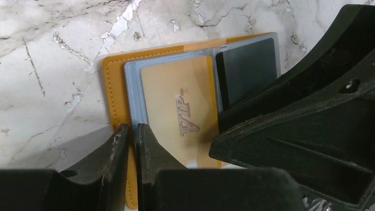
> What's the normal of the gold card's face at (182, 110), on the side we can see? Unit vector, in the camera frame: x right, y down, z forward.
(0.55, 0.10, -0.83)
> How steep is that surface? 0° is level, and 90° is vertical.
3 degrees
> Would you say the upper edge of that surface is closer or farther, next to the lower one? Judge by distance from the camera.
closer
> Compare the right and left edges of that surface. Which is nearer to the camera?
left
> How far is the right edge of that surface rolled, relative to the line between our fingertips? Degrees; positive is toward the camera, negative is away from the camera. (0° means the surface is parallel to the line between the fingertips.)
-23
